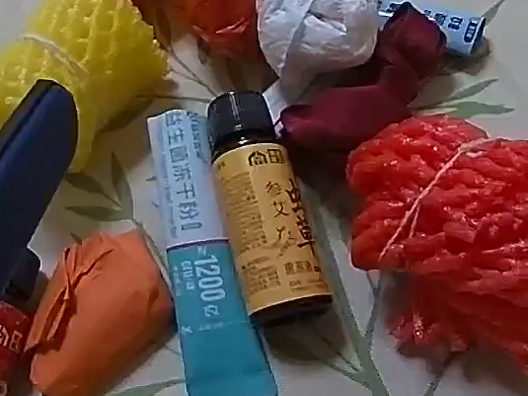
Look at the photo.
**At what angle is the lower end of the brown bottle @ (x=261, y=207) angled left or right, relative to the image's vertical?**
15 deg right

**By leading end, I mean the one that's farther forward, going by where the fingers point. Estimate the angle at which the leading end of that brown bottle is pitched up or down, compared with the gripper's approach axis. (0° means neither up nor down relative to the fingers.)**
25 deg up

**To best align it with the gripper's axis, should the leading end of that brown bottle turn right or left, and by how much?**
turn it 17 deg right

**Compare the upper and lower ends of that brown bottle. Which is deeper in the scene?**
the upper end

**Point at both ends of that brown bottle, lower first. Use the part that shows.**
(x=292, y=320) and (x=232, y=92)

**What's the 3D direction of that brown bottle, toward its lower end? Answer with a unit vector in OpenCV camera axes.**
x=0.22, y=0.89, z=-0.40

